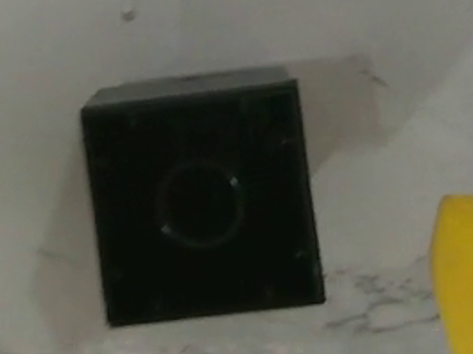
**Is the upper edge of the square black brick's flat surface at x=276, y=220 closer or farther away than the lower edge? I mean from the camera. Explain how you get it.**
Normal (right, down, forward): (0.02, 0.27, -0.96)
Result: Closer

